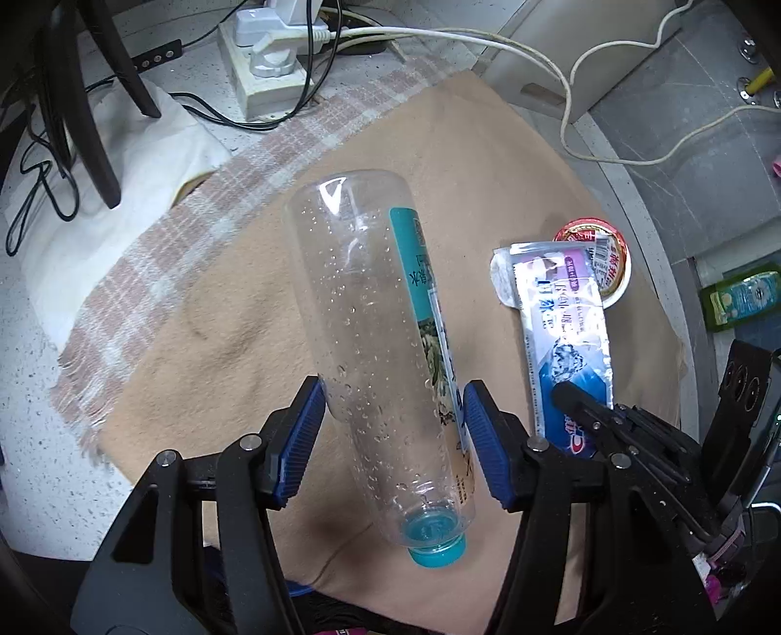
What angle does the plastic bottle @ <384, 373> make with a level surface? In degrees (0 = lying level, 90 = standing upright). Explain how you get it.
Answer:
Ends: lower <439, 566>; upper <336, 174>
Axis, upper to lower (right, down, forward): x=0.24, y=0.97, z=0.07
Up: x=0.37, y=-0.24, z=-0.90
Result: 11 degrees.
